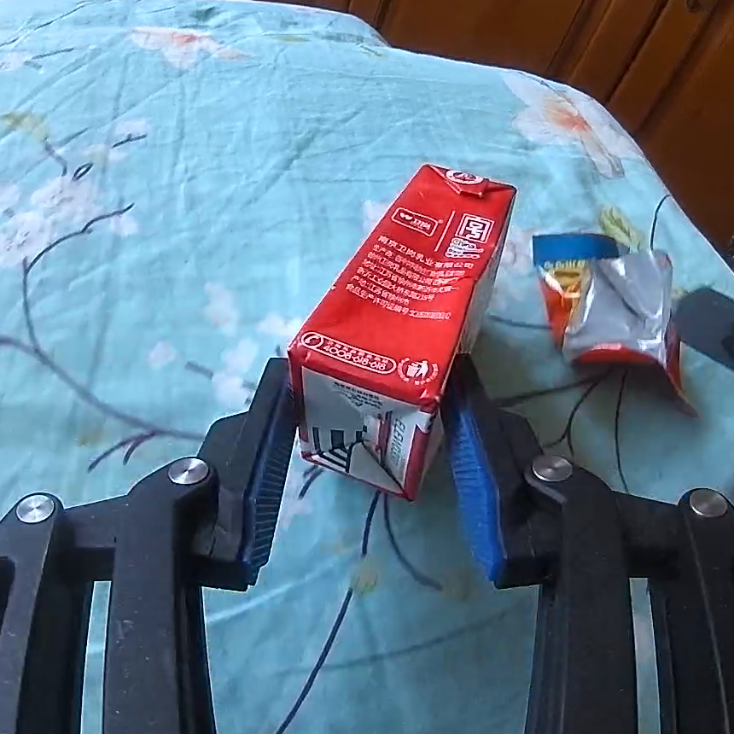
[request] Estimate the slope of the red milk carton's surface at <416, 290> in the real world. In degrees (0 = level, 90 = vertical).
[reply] 16°.
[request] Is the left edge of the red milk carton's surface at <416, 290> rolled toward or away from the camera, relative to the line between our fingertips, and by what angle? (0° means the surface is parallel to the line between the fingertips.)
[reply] Toward by 1°.
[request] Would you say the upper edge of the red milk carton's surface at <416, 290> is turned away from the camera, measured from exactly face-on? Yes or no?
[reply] Yes.
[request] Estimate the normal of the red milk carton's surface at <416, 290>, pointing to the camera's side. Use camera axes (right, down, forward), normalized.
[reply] [0.03, -0.61, -0.79]
